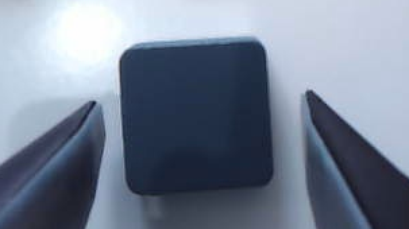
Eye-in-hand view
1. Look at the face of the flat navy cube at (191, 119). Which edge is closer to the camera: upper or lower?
upper
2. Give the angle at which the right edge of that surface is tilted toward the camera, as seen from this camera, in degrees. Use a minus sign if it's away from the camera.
4
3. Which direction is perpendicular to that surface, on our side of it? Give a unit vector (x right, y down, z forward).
x=-0.05, y=0.18, z=-0.98
